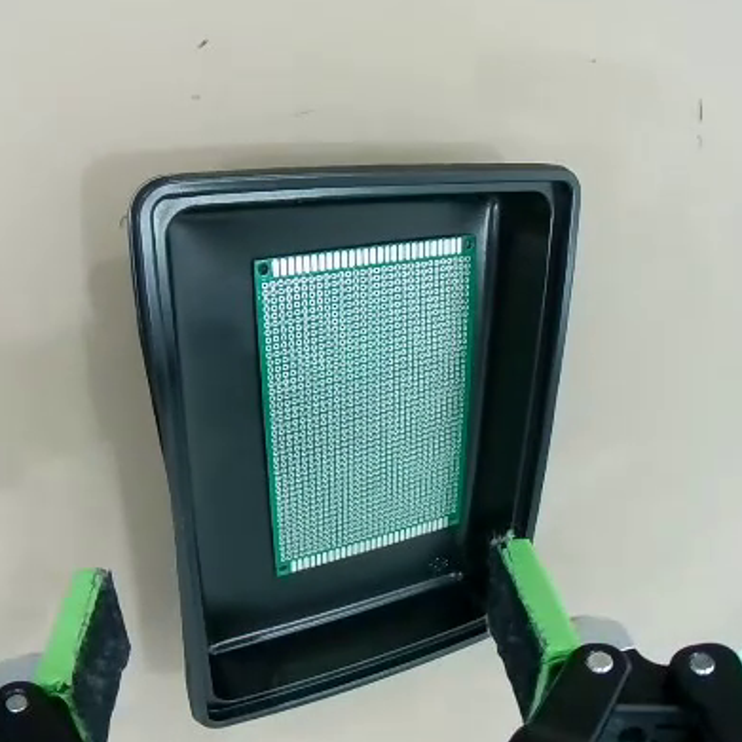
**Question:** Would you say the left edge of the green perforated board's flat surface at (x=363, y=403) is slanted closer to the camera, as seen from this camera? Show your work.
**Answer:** Normal (right, down, forward): (0.46, 0.35, -0.81)
Result: Yes.

